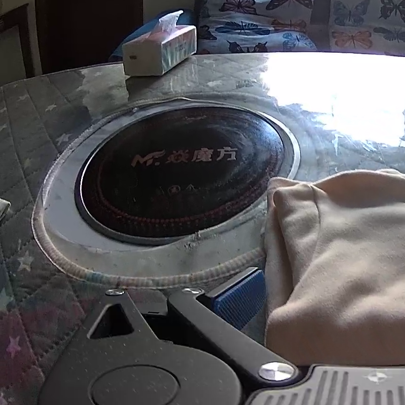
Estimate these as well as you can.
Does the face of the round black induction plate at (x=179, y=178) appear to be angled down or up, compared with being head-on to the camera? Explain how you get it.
Normal (right, down, forward): (-0.15, -0.76, -0.63)
Result: up
